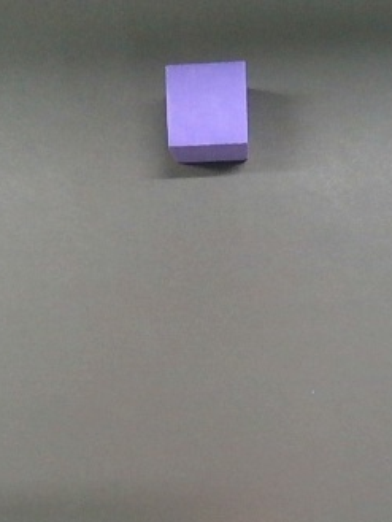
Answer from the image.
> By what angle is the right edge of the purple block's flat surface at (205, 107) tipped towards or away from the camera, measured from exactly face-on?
towards by 4°
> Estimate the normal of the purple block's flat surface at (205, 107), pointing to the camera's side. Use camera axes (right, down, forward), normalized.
[-0.08, -0.07, -0.99]
